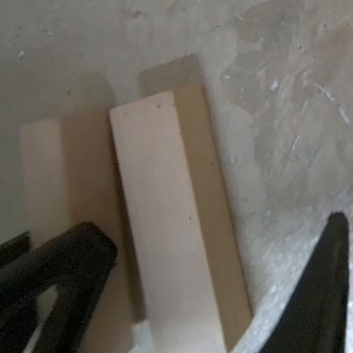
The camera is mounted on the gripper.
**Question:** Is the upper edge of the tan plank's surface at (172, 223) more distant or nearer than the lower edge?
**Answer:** Nearer

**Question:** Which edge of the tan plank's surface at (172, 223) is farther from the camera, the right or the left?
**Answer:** Left

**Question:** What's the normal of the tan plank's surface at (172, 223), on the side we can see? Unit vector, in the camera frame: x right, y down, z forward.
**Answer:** [-0.62, 0.26, -0.74]

